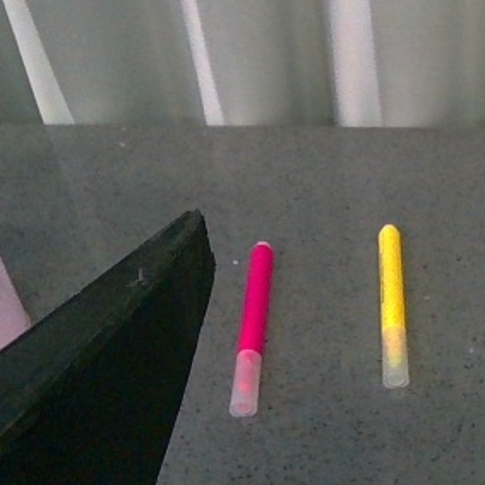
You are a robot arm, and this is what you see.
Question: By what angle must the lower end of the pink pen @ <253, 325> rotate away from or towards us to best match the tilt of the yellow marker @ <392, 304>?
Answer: 0°

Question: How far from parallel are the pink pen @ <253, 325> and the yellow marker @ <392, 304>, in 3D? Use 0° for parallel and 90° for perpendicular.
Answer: 2°

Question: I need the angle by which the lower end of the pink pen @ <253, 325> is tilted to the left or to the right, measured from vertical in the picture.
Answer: 7° to the left

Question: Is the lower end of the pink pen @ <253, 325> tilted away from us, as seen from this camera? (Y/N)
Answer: N

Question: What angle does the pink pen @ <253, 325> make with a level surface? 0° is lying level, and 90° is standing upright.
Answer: 3°

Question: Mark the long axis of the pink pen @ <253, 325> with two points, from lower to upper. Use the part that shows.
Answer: <241, 415> and <264, 242>

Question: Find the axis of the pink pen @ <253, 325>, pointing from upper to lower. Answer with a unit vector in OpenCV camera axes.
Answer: [-0.10, 0.70, -0.71]

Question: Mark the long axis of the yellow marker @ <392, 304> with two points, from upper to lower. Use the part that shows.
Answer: <389, 225> and <395, 388>

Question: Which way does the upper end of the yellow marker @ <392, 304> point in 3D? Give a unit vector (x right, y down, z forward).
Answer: [0.13, -0.69, 0.71]

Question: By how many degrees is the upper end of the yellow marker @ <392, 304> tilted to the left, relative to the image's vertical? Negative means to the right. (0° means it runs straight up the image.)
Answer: 2

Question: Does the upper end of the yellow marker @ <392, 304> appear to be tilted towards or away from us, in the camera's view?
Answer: Away from us

